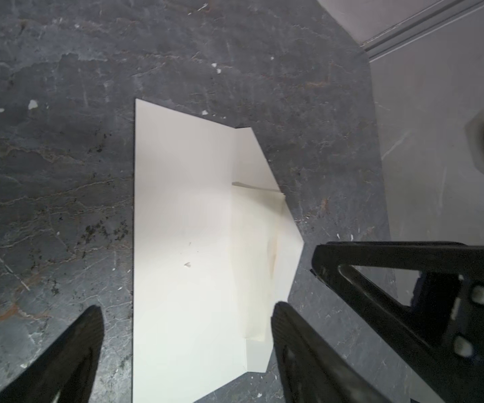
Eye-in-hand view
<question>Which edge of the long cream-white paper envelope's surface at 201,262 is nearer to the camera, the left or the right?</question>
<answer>Left.</answer>
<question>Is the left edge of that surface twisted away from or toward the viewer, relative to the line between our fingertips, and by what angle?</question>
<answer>33 degrees toward.</answer>
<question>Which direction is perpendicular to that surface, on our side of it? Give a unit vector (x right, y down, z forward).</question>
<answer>(0.73, -0.09, -0.68)</answer>
